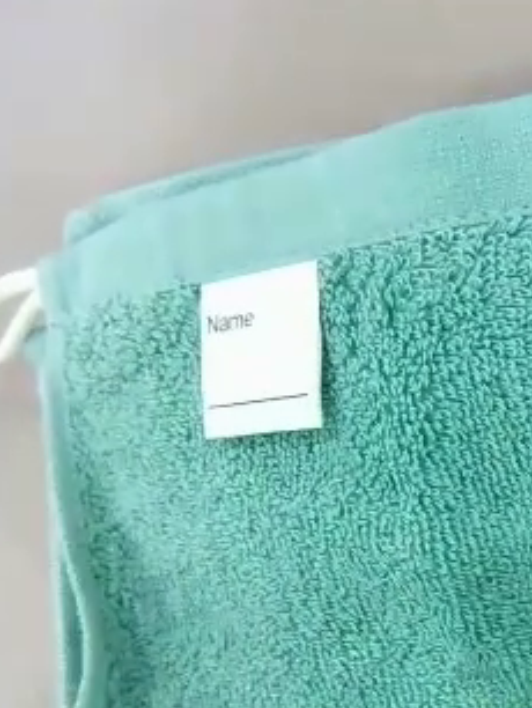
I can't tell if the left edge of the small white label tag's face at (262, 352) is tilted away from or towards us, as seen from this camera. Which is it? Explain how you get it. Normal (right, down, forward): x=-0.60, y=-0.06, z=-0.80
Result: Away from us
